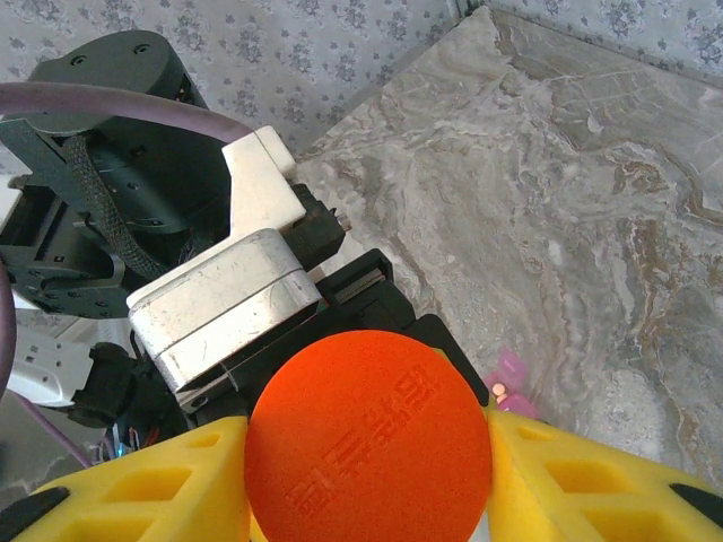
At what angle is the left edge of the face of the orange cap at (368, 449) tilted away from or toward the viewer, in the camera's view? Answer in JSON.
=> {"direction": "toward", "degrees": 1}
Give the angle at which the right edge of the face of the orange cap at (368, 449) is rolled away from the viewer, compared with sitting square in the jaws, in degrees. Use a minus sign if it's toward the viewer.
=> 1
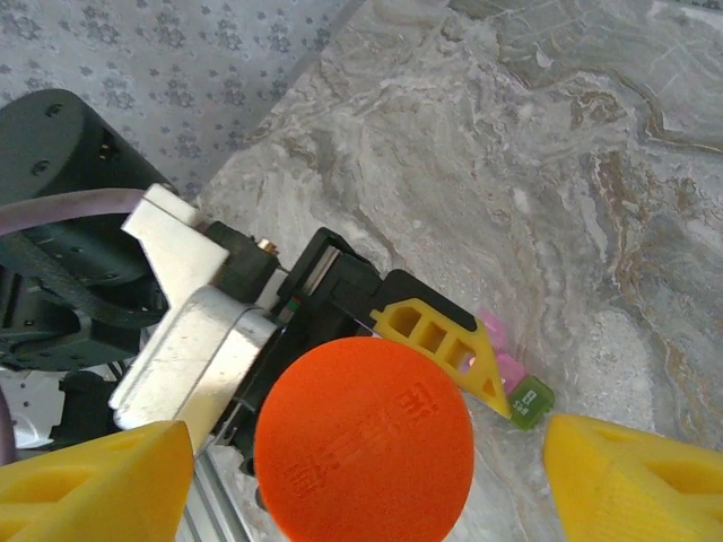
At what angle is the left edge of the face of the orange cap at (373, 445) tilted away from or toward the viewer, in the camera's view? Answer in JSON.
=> {"direction": "away", "degrees": 5}
